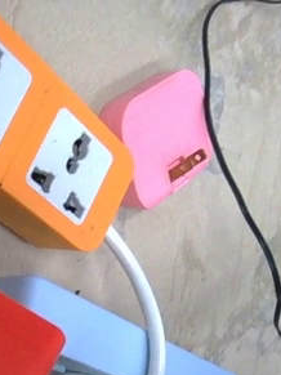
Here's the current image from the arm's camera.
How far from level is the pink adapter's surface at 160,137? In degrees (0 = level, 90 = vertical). 3 degrees
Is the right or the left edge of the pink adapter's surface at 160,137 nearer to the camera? the left edge
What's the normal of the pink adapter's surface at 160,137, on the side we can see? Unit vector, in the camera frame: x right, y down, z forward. [0.72, 0.04, -0.69]
